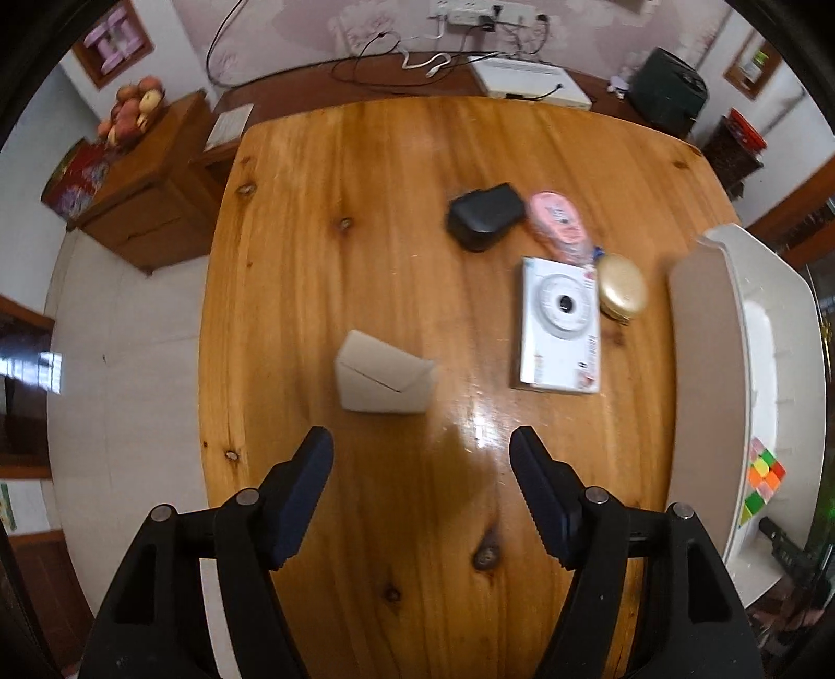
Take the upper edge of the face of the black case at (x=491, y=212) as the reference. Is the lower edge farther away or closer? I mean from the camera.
closer
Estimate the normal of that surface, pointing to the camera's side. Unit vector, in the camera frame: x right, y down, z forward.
x=0.07, y=-0.20, z=-0.98
